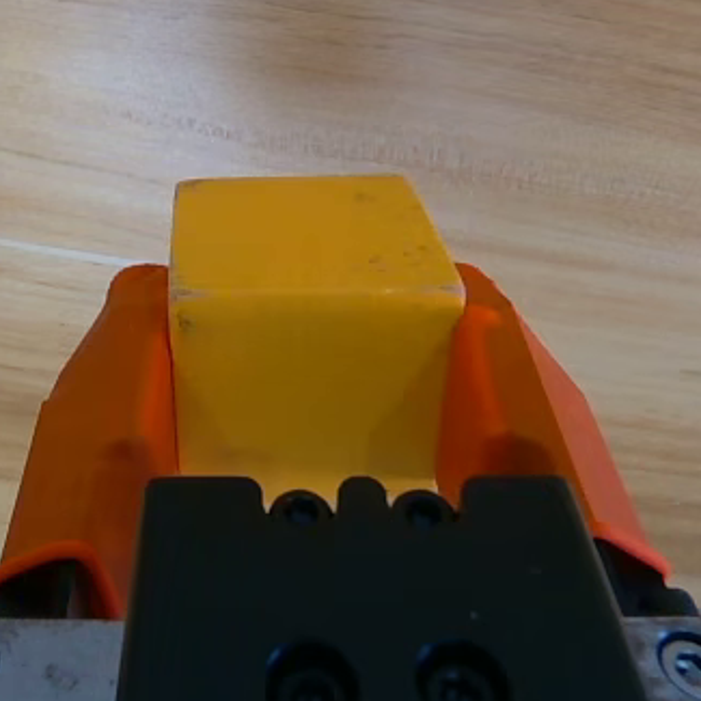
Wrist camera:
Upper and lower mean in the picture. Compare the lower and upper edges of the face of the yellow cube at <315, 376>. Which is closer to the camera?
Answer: Upper.
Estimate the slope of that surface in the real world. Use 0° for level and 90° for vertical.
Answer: 6°.
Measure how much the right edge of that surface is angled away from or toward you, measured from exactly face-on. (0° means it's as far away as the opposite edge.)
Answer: 6° away.
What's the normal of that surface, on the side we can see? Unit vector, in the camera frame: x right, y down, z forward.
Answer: [0.12, 0.57, -0.81]
